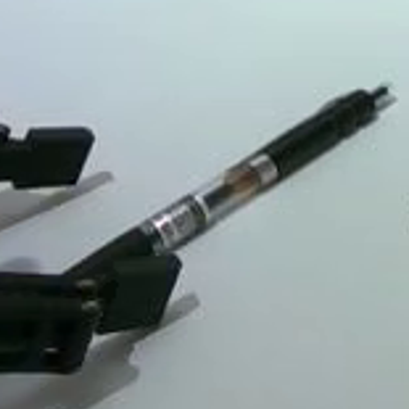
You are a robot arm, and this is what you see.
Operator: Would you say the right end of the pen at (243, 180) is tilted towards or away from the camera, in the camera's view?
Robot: away
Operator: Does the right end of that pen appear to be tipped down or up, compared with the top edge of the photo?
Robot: up
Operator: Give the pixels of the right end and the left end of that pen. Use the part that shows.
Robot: (387, 89) and (71, 288)
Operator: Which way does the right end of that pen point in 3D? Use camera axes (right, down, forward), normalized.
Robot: [0.80, -0.49, 0.35]
